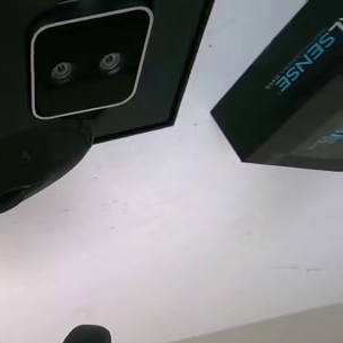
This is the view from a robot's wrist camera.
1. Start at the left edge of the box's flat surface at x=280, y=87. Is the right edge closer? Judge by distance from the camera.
Yep.
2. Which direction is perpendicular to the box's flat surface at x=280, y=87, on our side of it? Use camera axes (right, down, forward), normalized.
(-0.65, -0.05, -0.76)
